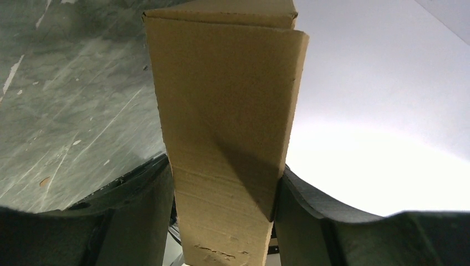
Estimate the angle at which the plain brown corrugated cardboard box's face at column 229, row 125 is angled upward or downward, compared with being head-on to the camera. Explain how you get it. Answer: Normal (right, down, forward): [-0.27, 0.54, -0.80]
Result: Downward by 32 deg.
